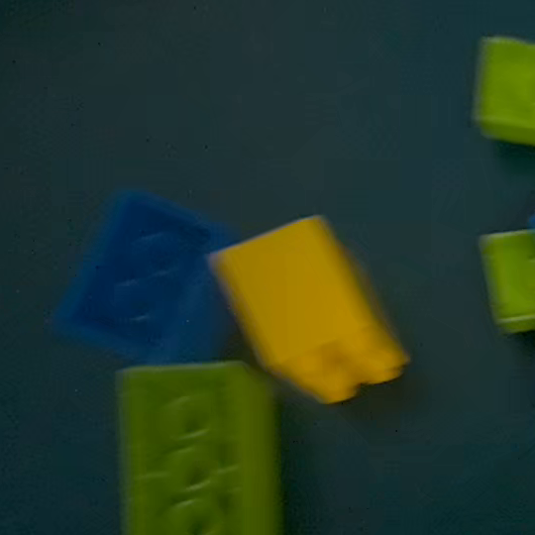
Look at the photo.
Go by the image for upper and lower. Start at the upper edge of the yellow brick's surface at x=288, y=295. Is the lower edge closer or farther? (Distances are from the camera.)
closer
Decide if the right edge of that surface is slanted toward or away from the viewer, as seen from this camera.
toward
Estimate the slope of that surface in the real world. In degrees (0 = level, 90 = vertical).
3 degrees
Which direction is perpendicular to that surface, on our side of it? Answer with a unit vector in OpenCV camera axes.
x=-0.40, y=-0.39, z=-0.83
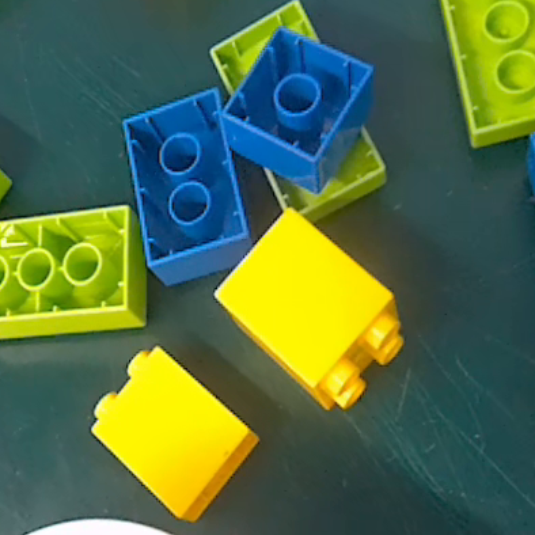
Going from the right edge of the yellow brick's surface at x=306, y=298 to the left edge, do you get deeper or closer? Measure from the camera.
deeper
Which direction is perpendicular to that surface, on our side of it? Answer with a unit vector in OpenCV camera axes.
x=-0.23, y=-0.26, z=-0.94
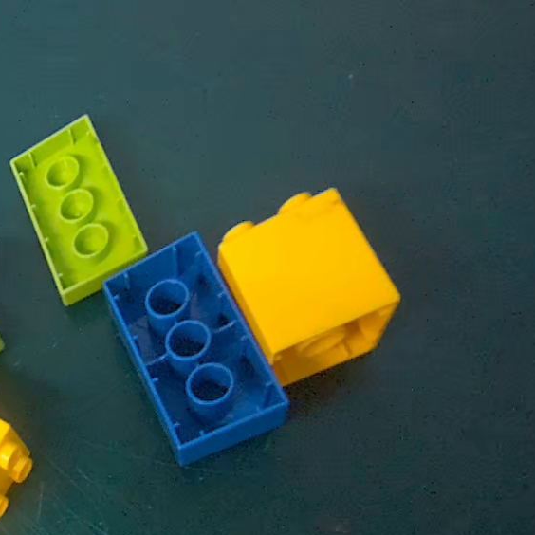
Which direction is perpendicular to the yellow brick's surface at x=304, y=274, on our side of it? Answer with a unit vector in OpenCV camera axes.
x=0.01, y=-0.48, z=-0.88
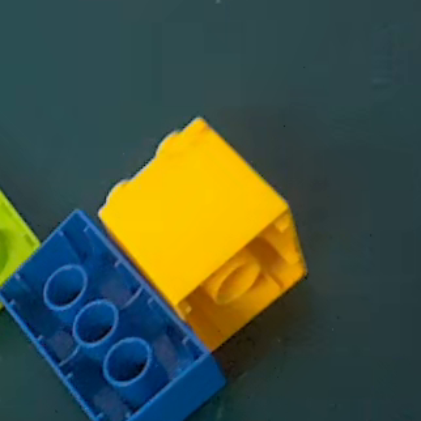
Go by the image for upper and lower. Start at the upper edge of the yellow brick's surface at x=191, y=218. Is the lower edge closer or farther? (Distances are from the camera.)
closer
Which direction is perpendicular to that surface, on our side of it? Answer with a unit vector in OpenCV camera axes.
x=-0.28, y=-0.51, z=-0.81
